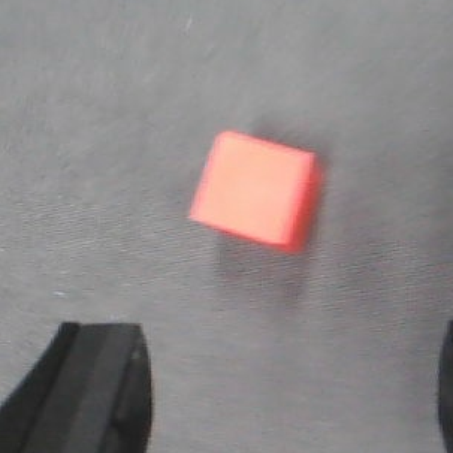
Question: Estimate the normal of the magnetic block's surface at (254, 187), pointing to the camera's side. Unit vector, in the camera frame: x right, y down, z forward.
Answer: x=-0.23, y=-0.17, z=-0.96

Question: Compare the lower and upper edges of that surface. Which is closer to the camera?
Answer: The lower edge

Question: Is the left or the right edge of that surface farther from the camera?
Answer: The left edge

